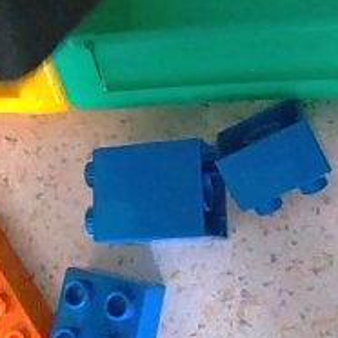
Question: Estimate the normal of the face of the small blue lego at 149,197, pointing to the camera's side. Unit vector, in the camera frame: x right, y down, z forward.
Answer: (-0.33, -0.11, -0.94)

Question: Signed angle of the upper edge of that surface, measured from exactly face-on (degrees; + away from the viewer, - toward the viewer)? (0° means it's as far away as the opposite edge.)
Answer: 4

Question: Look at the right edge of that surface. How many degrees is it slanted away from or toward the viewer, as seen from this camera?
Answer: 21° toward

